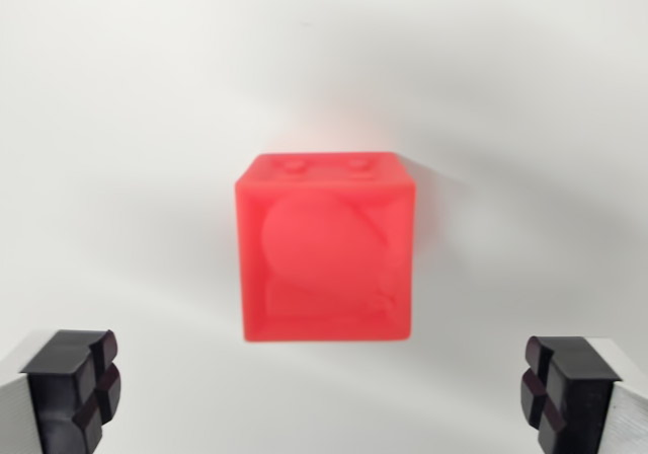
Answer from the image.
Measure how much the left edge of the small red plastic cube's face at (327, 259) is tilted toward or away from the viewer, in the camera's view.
1 deg toward
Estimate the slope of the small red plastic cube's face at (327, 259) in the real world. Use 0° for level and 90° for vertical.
3 deg
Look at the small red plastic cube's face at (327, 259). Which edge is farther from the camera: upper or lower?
Lower
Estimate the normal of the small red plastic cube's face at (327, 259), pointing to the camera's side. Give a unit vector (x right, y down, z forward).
(0.01, 0.28, -0.96)
